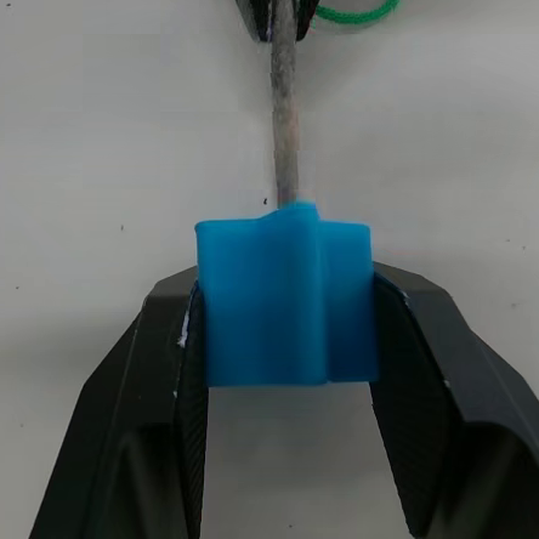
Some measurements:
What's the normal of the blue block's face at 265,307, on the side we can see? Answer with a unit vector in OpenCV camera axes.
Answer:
x=-0.26, y=-0.05, z=-0.96
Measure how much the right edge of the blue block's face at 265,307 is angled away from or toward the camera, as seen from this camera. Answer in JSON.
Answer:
{"direction": "toward", "degrees": 16}
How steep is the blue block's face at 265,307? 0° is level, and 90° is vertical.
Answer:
19 degrees.
